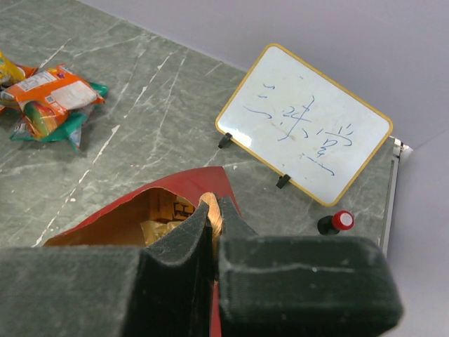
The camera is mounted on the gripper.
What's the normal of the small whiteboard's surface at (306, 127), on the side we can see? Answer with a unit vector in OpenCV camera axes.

(-0.15, 0.06, -0.99)

